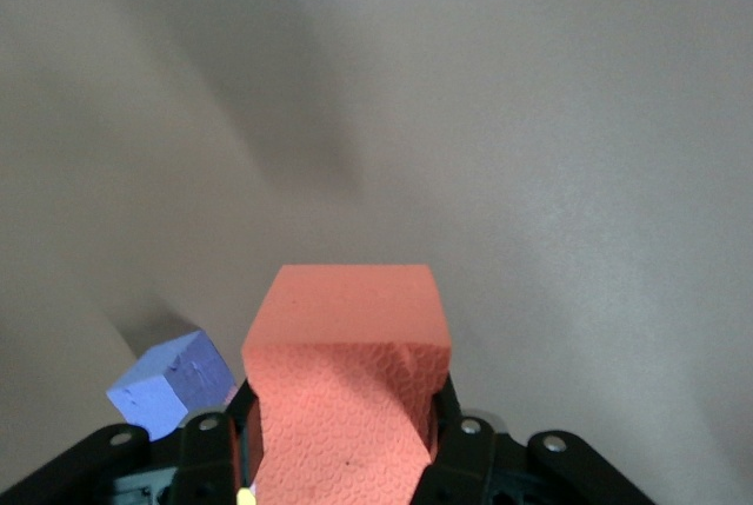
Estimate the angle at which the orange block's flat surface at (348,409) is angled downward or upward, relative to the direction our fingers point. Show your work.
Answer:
Normal (right, down, forward): x=0.00, y=0.30, z=-0.95
Fingers: x=0.01, y=-0.14, z=0.99
Result: 9° down
